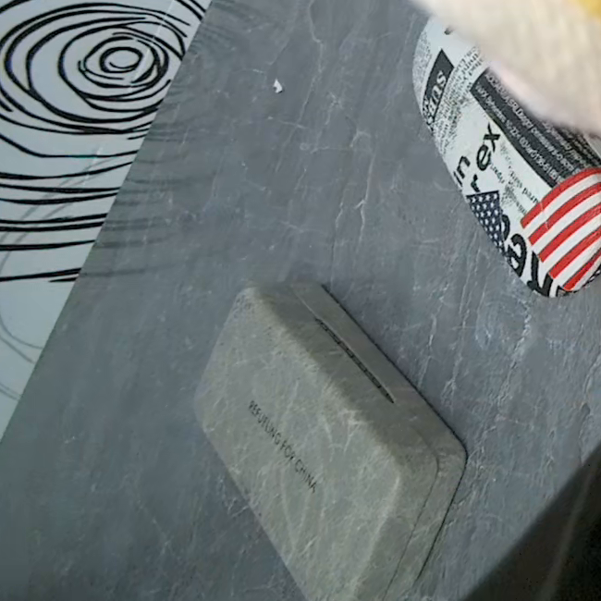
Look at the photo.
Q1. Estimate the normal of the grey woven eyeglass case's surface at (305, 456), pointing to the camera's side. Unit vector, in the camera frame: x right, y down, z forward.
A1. (-0.89, -0.03, -0.46)

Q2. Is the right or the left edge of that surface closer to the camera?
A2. right

